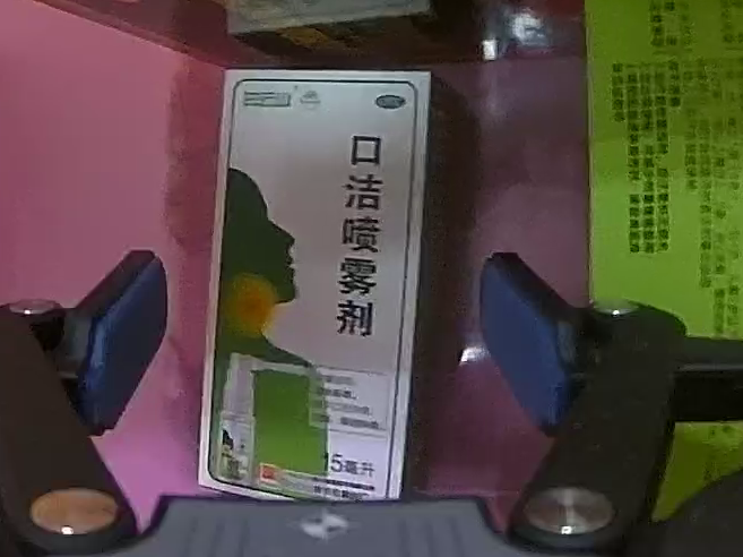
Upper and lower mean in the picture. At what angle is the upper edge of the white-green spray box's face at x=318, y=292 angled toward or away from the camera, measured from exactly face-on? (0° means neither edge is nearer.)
Toward by 8 degrees
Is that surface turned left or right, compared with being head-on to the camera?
Left
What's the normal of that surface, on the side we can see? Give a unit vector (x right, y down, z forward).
x=-0.31, y=0.11, z=-0.95
